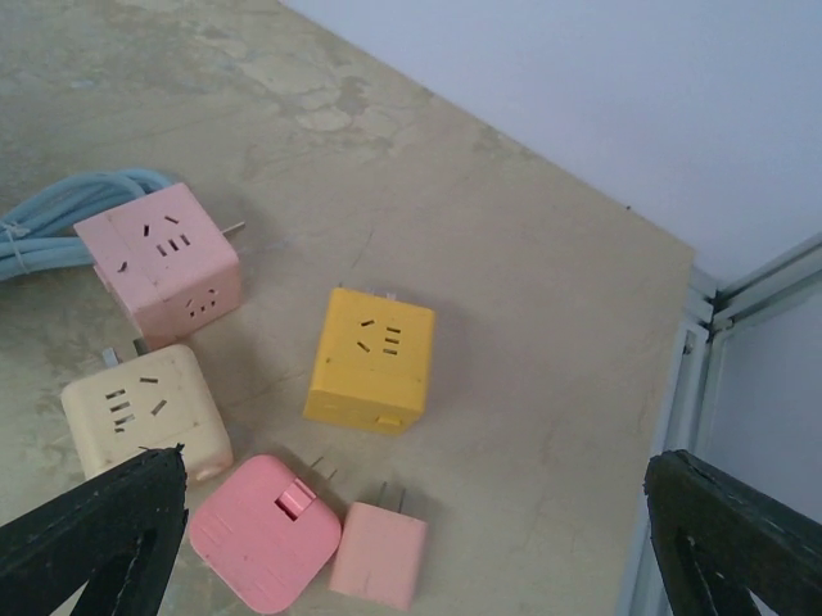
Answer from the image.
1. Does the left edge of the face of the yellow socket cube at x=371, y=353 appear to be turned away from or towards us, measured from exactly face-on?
Towards us
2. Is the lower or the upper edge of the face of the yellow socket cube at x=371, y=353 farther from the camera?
The upper edge
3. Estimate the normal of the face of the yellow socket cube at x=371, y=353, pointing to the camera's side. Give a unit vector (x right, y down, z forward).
(0.25, -0.43, -0.87)
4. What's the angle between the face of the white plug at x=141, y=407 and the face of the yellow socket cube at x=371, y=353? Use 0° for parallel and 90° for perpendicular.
1°
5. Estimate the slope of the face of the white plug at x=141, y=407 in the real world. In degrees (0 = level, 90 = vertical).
1°
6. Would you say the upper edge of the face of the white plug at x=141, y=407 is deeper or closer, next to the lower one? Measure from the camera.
Deeper
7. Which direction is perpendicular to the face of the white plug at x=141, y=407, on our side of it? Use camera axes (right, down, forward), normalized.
(0.26, -0.44, -0.86)
